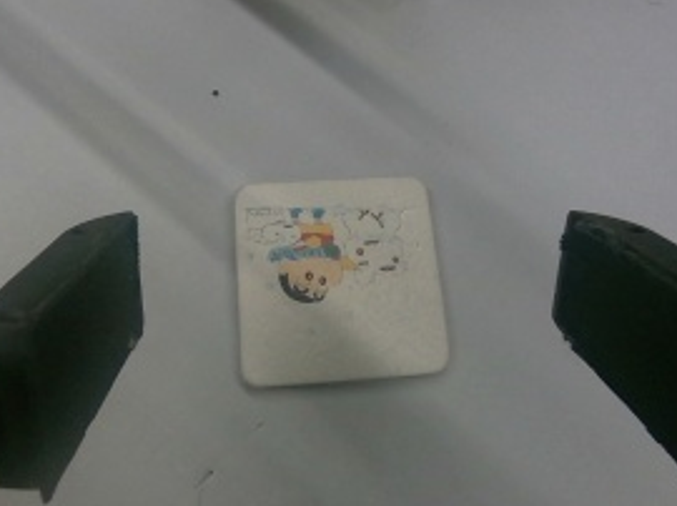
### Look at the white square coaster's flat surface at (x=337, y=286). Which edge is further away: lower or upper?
the upper edge

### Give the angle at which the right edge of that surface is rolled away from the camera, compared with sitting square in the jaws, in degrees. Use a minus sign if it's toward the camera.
2

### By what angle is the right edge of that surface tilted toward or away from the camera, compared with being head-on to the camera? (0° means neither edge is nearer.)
7 degrees away from the camera

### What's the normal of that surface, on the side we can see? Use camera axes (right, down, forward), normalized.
[0.12, -0.22, -0.97]

